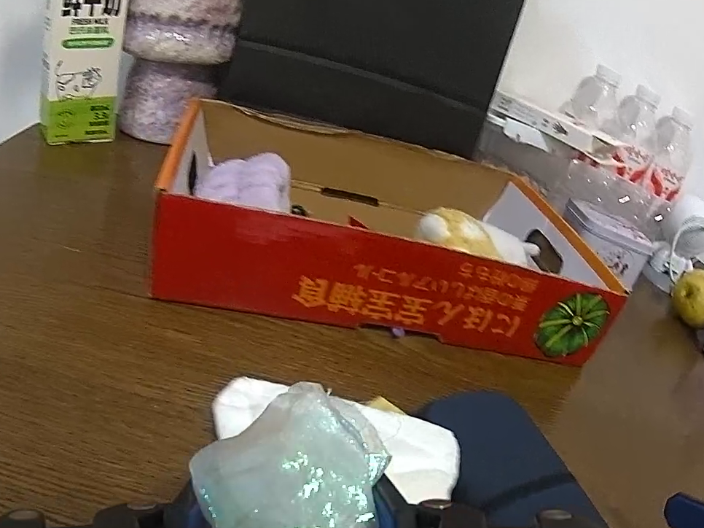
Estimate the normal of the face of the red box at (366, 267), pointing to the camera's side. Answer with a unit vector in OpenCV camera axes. [0.14, 0.54, -0.83]
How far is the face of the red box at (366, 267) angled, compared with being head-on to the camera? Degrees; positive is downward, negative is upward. 34
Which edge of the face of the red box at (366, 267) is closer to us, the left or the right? The left edge.
